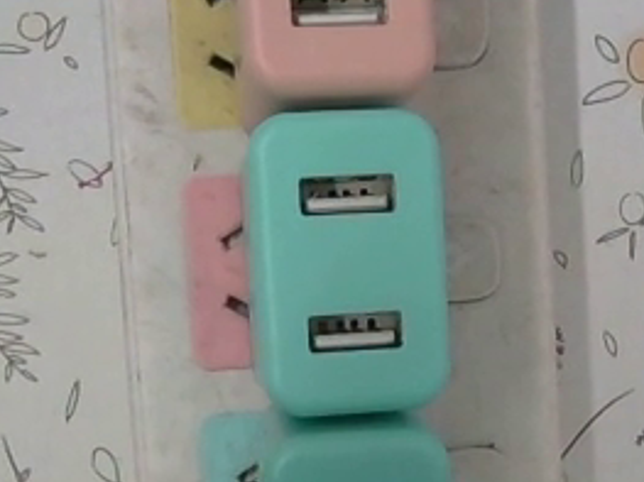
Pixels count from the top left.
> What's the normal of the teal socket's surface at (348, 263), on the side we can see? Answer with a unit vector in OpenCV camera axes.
x=0.06, y=-0.04, z=-1.00
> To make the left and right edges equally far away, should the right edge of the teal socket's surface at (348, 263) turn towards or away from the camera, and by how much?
turn it towards the camera by 5 deg
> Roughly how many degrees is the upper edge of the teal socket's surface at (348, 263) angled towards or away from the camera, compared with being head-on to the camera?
away from the camera by 1 deg
